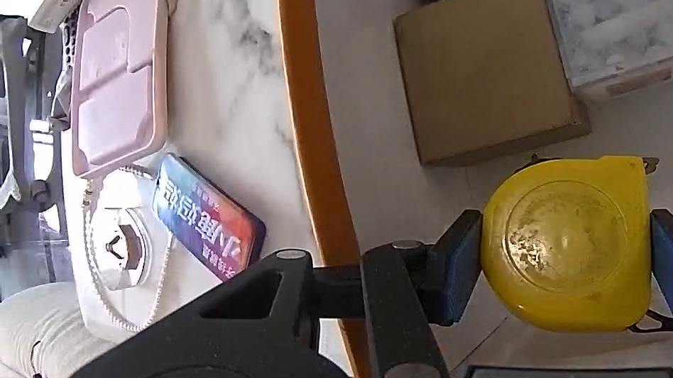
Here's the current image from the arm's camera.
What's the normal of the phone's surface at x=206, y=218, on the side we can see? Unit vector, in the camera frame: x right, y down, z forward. [-0.56, 0.01, -0.83]
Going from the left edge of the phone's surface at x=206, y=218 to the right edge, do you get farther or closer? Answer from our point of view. closer
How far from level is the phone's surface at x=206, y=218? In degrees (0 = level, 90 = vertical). 2°
